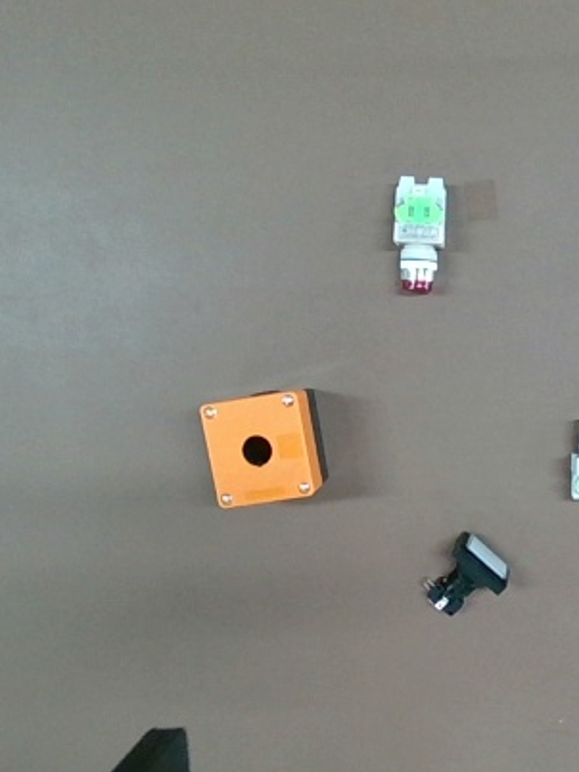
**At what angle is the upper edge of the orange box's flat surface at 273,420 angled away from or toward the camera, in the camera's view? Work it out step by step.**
Normal (right, down, forward): x=-0.22, y=0.04, z=-0.98
Result: Toward the camera by 5°

